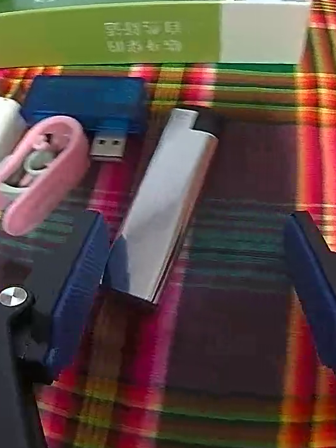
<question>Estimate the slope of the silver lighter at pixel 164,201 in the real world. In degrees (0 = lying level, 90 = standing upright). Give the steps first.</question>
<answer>Ends: lower 127,294; upper 201,107
Axis, upper to lower (right, down, forward): (-0.34, 0.90, -0.28)
Up: (-0.11, -0.38, -0.92)
Result: 3 deg</answer>
